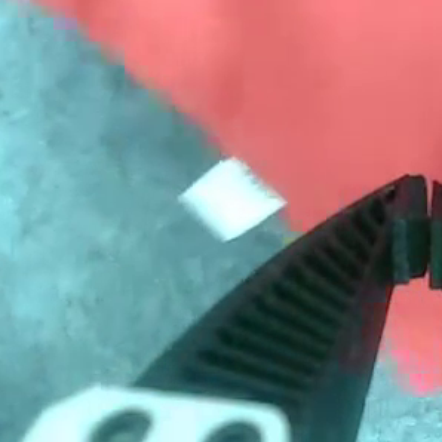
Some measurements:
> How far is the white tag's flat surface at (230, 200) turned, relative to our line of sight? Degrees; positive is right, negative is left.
-21
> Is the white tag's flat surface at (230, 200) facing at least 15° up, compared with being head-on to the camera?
no
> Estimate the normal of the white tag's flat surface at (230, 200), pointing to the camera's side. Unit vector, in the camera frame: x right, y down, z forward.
x=-0.32, y=0.49, z=-0.81
